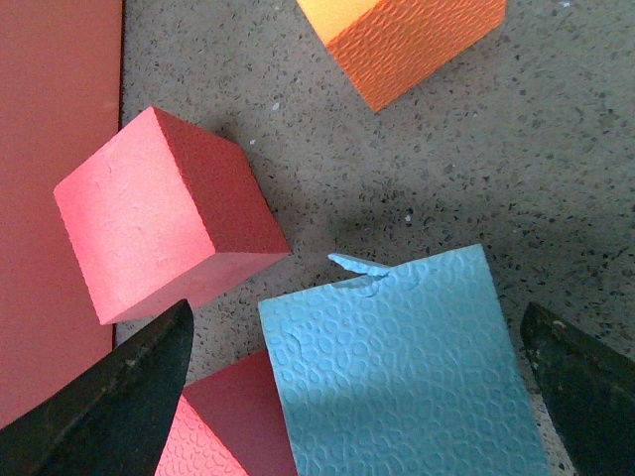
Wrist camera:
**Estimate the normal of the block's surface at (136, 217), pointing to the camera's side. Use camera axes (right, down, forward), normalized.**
[-0.38, -0.05, -0.92]

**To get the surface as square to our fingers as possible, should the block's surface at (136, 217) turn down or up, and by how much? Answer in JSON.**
{"turn": "down", "degrees": 31}

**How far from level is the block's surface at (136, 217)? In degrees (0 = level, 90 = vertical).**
1 degree

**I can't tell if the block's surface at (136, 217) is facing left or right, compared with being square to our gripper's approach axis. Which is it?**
left

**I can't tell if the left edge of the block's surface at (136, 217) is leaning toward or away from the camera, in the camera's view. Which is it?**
away

